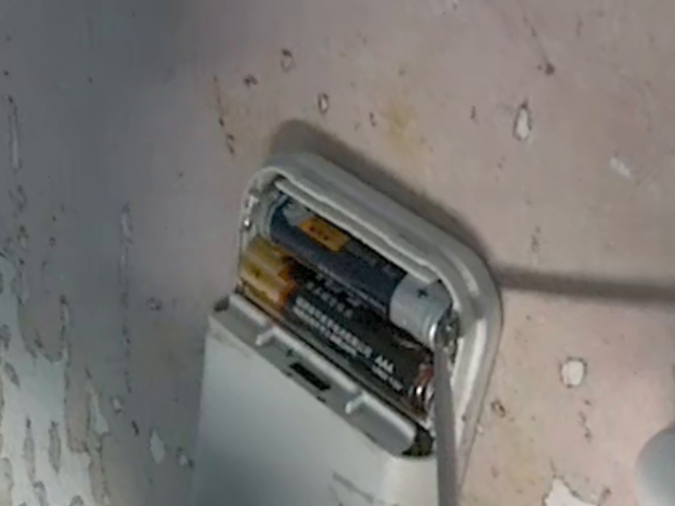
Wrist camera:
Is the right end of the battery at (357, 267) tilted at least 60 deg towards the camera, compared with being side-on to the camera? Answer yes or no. No.
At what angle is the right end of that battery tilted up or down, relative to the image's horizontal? 32 deg down.
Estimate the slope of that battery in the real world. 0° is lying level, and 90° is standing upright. 1 deg.
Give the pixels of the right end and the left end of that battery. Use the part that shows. (445, 323) and (267, 210)
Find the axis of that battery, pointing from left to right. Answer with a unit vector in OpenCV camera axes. (0.68, 0.40, -0.62)
